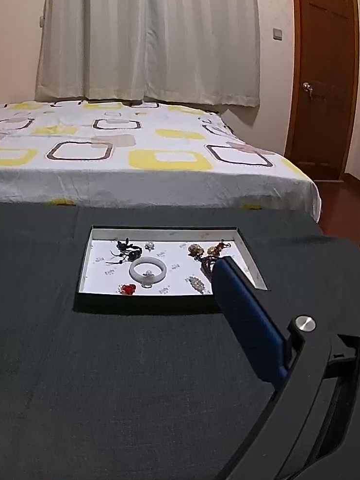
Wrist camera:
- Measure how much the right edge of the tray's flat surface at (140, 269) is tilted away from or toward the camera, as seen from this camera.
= 6° away.
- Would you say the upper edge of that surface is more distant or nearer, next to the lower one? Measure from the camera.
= More distant.
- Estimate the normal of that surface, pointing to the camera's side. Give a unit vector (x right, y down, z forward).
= [0.12, -0.82, -0.56]
